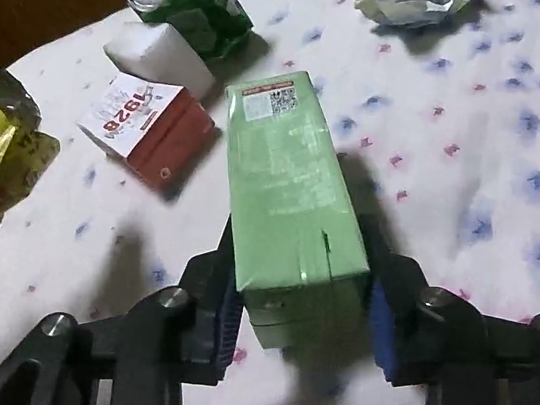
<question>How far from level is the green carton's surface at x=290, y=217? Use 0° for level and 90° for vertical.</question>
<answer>16°.</answer>
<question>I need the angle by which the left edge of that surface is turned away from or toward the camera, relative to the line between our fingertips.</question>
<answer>Away by 7°.</answer>
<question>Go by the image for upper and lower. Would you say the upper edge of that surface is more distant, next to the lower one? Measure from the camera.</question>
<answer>Yes.</answer>
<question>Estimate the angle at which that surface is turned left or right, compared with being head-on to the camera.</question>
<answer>Left by 9°.</answer>
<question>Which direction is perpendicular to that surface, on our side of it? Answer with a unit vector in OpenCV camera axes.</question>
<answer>[-0.17, -0.62, -0.77]</answer>
